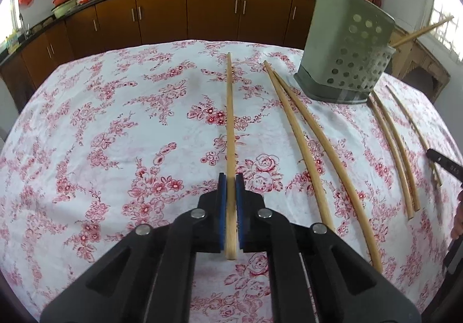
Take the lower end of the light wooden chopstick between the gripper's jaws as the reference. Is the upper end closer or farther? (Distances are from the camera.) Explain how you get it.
Ends: upper 229,52; lower 232,260
Axis, lower to upper (right, down, forward): (-0.02, -0.85, 0.52)
Result: Farther
